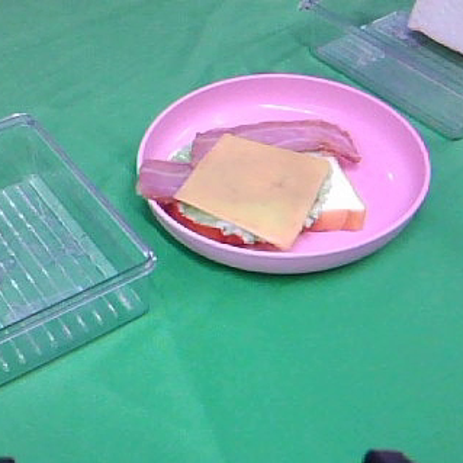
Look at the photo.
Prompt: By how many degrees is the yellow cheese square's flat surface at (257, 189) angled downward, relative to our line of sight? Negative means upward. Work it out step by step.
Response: Normal (right, down, forward): (0.09, -0.56, -0.82)
Result: -38

